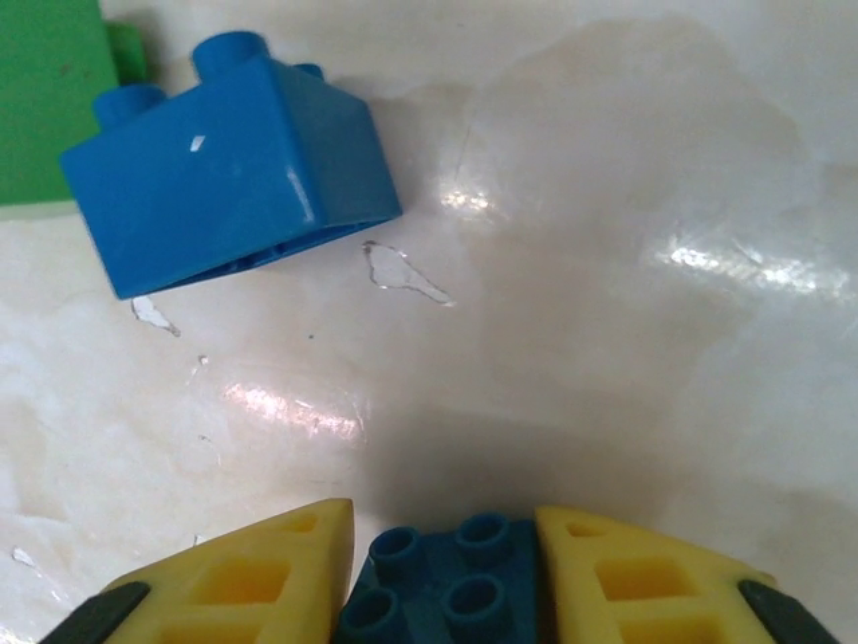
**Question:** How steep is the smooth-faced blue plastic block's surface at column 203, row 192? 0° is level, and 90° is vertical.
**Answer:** 1 degree

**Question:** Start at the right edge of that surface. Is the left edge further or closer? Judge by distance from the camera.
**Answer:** further

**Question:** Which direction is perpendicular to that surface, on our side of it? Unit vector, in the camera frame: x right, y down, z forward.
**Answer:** [-0.22, 0.23, -0.95]

